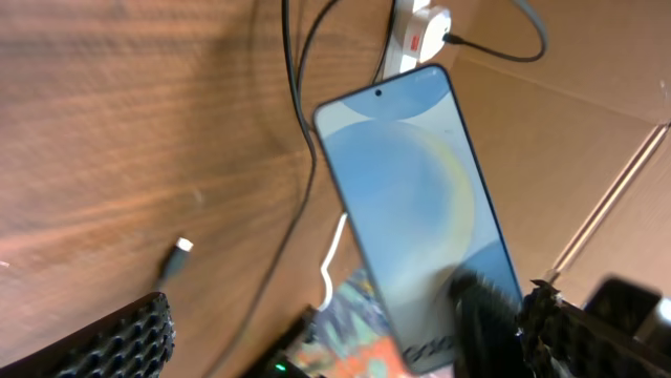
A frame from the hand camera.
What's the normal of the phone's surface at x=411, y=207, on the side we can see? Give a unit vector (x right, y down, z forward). [0.04, 0.07, -1.00]
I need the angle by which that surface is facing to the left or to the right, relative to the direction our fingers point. 2 degrees right.
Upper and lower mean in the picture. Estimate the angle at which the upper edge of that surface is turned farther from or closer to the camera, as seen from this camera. 7 degrees closer.
